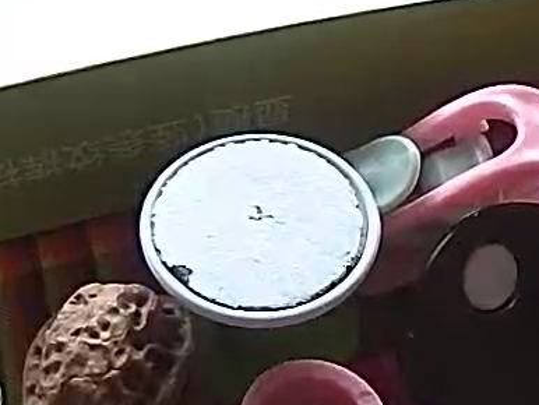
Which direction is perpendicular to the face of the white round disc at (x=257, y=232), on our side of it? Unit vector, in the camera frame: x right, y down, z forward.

(0.02, -0.64, -0.77)

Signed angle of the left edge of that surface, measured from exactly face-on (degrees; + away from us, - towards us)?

0

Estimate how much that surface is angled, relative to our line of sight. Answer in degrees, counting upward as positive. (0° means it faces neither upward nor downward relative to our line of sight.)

38

